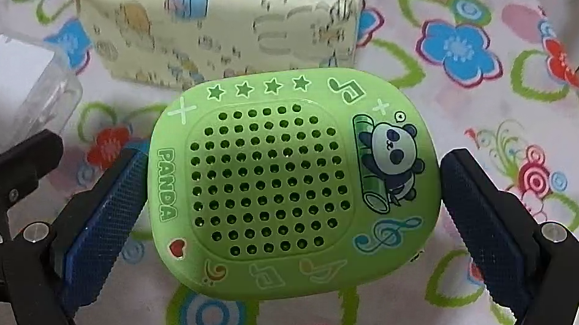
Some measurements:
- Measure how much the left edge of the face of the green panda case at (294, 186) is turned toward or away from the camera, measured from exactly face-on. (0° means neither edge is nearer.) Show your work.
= Normal (right, down, forward): (0.02, -0.30, -0.95)
Result: Toward the camera by 2°
